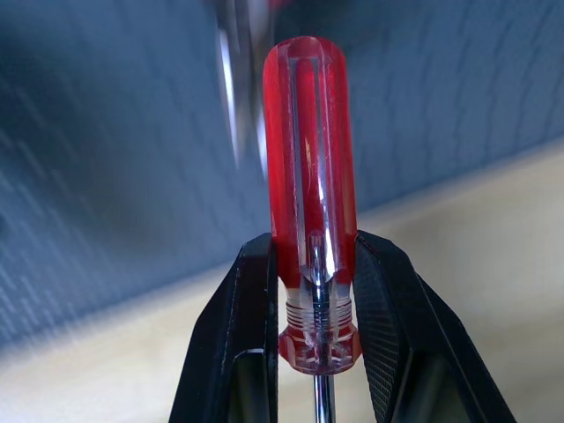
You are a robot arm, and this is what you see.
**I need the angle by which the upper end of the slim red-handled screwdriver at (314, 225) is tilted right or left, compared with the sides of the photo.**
left by 4 deg

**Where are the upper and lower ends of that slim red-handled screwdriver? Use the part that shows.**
(301, 37) and (326, 422)

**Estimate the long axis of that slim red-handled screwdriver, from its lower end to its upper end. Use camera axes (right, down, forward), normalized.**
(-0.07, -1.00, -0.05)

